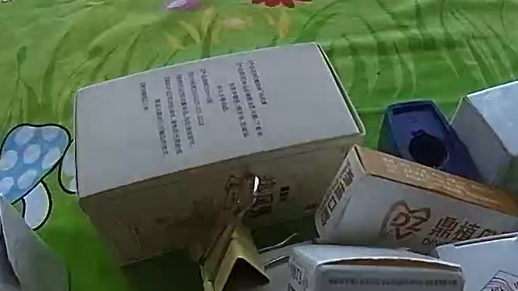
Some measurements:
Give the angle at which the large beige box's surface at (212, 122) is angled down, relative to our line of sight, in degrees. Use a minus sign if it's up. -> -41
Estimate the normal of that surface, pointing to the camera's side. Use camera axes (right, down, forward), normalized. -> (0.01, -0.61, -0.79)
